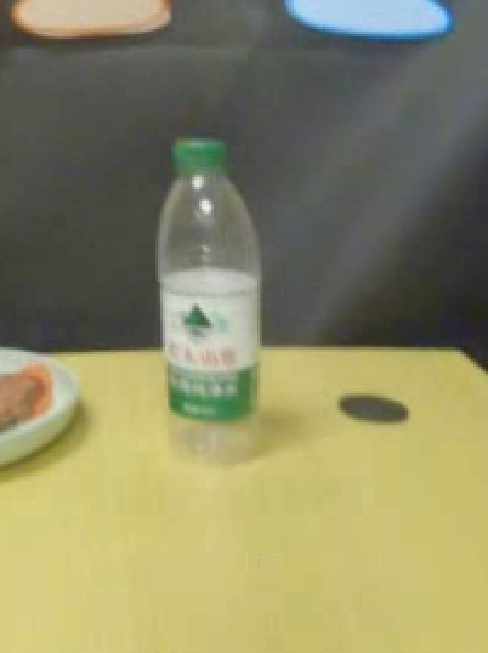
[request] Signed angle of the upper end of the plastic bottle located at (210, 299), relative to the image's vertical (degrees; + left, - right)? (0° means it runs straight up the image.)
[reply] 2
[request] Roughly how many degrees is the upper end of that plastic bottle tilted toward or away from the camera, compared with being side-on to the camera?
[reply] 7° toward
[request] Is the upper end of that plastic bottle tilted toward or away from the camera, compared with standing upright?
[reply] Away
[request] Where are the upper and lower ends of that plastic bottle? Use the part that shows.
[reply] (199, 139) and (212, 462)
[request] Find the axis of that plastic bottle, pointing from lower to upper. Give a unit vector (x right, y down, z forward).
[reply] x=0.00, y=-0.99, z=-0.15
